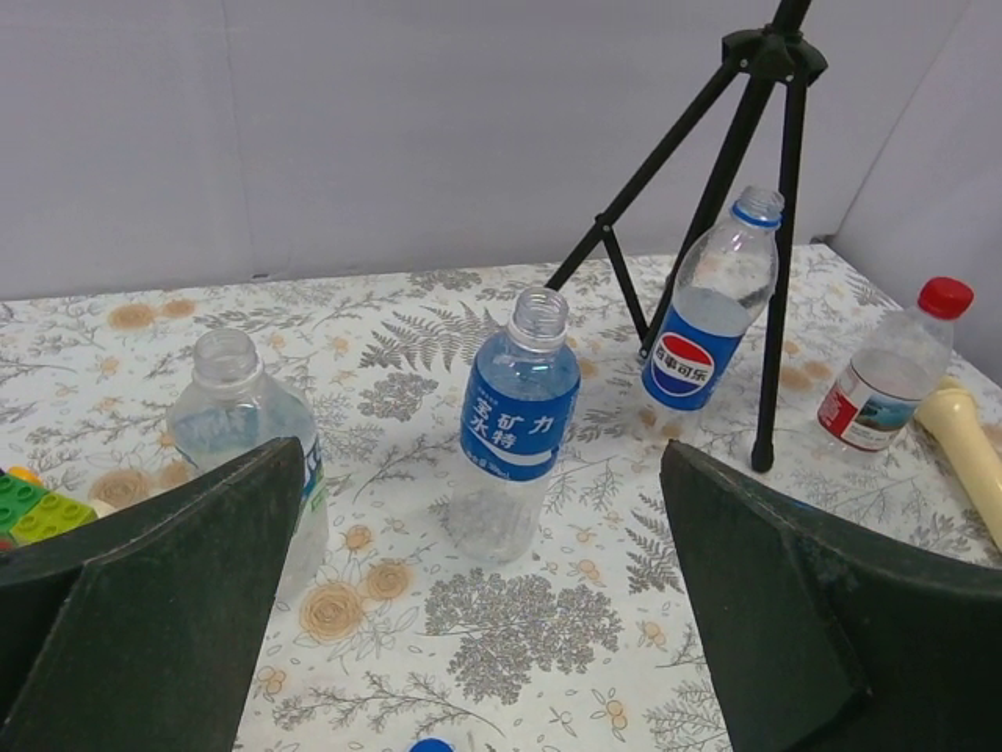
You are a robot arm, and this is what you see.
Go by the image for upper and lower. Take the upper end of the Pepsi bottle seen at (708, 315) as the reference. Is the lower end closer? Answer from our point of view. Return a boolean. False
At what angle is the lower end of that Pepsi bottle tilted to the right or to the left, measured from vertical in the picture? Left by 26 deg.
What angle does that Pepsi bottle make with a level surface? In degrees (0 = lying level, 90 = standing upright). 84 deg.
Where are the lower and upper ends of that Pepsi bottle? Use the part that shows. (653, 429) and (768, 190)
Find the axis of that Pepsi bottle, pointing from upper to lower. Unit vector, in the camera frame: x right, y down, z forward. (-0.20, 0.77, 0.61)
